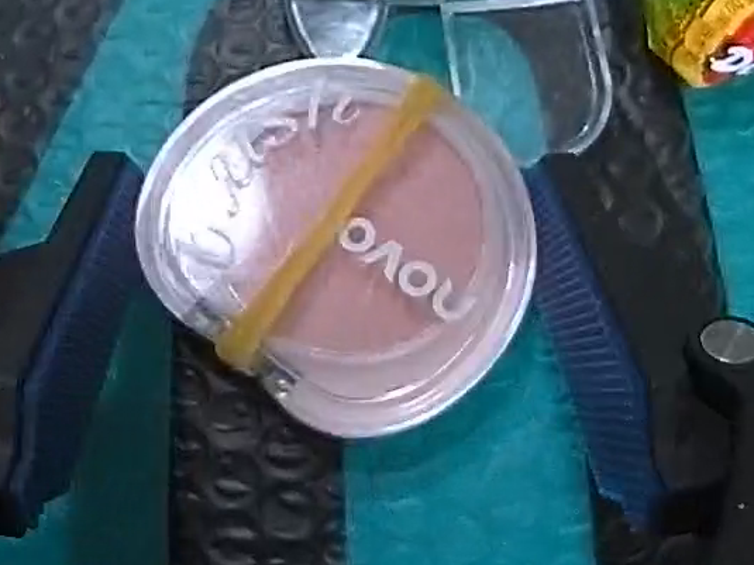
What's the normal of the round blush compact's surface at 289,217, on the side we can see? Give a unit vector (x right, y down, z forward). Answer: (-0.04, -0.17, -0.98)
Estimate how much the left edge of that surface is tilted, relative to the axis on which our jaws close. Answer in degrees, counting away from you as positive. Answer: 5
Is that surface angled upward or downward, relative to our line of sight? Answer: up
